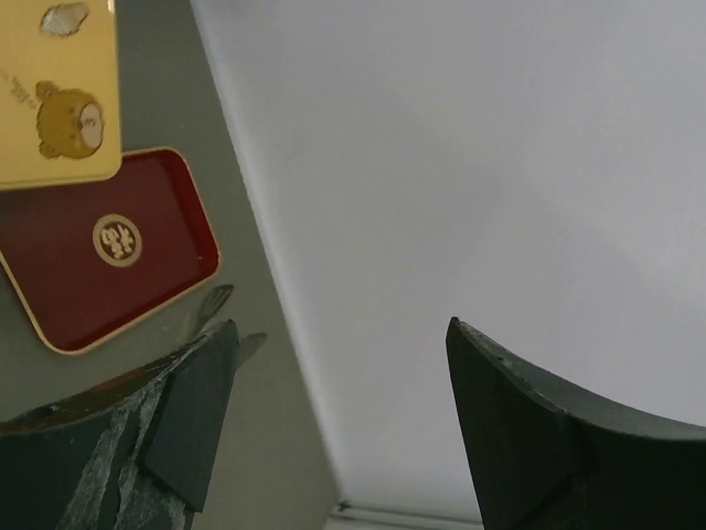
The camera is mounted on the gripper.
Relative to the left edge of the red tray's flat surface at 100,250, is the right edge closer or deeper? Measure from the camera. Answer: Deeper.
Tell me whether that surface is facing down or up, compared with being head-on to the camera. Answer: Up.
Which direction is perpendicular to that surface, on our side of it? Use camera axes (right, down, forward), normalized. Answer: x=0.89, y=-0.14, z=-0.43
